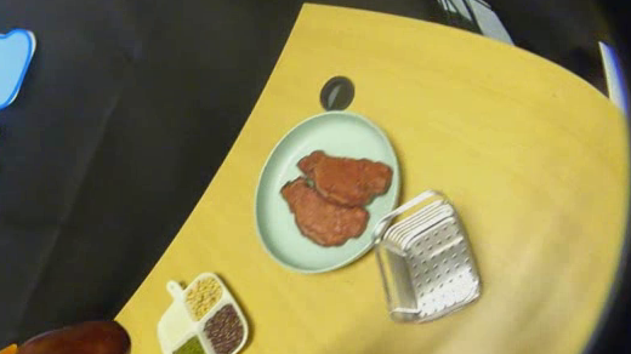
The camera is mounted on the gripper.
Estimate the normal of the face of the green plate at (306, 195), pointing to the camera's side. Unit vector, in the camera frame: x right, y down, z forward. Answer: x=-0.57, y=-0.25, z=-0.78
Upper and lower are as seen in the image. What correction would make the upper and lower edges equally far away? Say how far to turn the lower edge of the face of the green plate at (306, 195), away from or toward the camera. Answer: turn it away from the camera by 16 deg
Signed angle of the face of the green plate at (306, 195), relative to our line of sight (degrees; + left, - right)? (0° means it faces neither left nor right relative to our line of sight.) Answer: 37
